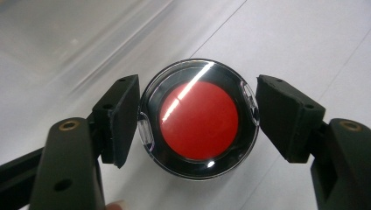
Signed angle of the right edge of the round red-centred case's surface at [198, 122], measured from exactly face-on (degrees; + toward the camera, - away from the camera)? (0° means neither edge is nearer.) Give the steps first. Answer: Normal (right, down, forward): [0.01, -0.16, -0.99]
Result: -4
